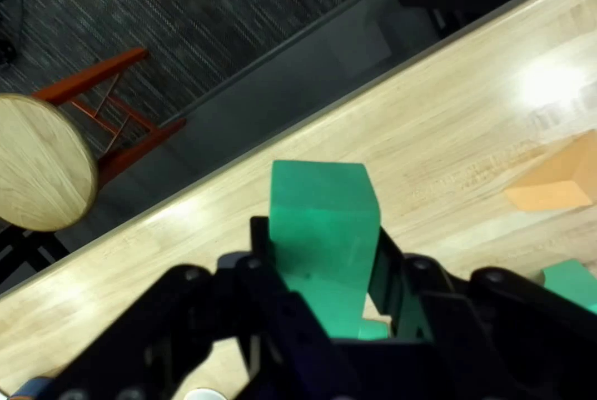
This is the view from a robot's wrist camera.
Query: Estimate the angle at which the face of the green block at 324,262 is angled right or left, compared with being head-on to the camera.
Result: 7° right
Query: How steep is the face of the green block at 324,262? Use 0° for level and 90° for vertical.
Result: 6°
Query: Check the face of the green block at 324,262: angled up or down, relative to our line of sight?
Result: down
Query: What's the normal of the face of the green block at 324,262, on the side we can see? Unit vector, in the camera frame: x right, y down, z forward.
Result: x=0.05, y=0.37, z=-0.93
